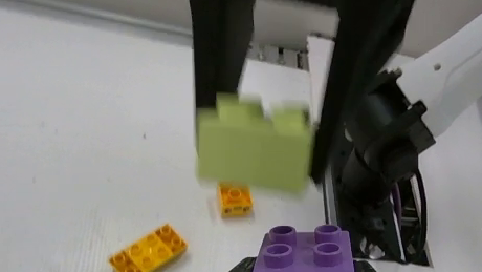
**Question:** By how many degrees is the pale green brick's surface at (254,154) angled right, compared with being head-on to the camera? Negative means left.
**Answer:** -15

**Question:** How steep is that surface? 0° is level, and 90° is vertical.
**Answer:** 63°

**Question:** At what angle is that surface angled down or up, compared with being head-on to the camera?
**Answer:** 17° down

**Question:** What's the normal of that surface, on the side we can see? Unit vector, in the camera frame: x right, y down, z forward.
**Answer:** x=-0.28, y=0.25, z=-0.93

